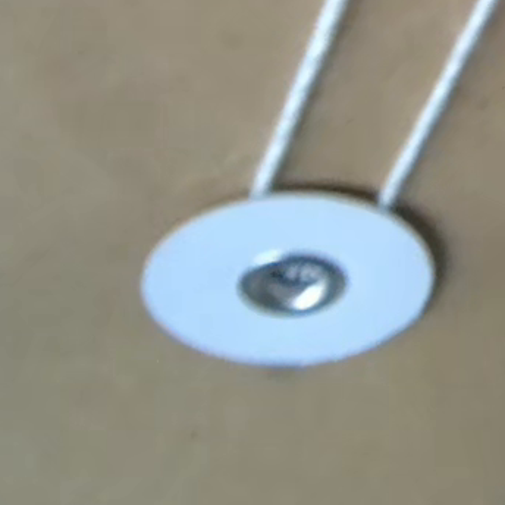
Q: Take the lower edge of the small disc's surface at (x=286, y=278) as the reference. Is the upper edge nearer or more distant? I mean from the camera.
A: Nearer.
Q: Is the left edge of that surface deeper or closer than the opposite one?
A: Deeper.
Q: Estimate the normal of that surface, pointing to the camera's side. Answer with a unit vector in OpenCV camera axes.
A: [-0.31, 0.74, -0.60]
